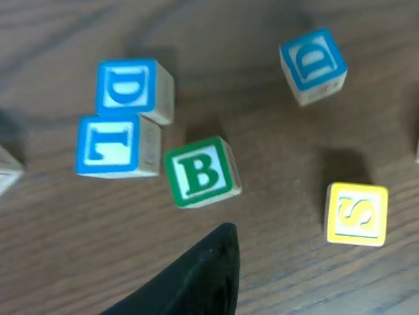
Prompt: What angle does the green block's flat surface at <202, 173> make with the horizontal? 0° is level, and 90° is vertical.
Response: 1 degree

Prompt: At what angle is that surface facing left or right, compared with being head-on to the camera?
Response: 14 degrees left

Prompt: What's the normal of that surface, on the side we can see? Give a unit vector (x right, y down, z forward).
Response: [-0.23, -0.11, -0.97]

